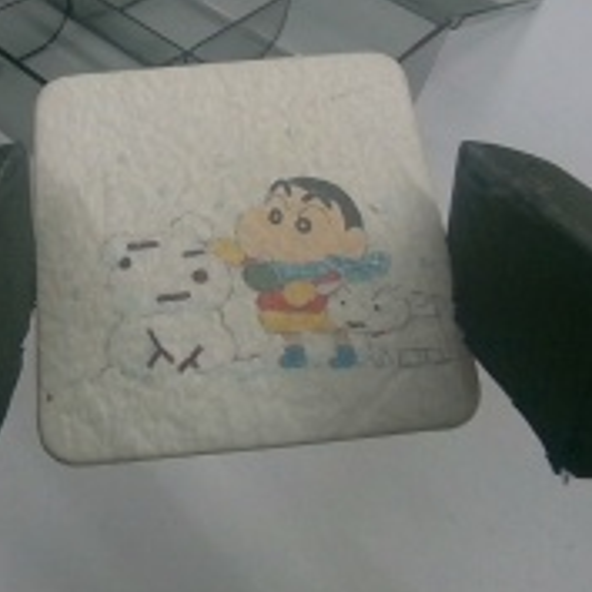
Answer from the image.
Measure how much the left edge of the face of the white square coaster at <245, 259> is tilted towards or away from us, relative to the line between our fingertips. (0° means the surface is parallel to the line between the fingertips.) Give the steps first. Normal (right, down, forward): [0.12, -0.26, -0.96]
Line between the fingertips: [0.99, 0.00, 0.15]
Result: Away by 1°
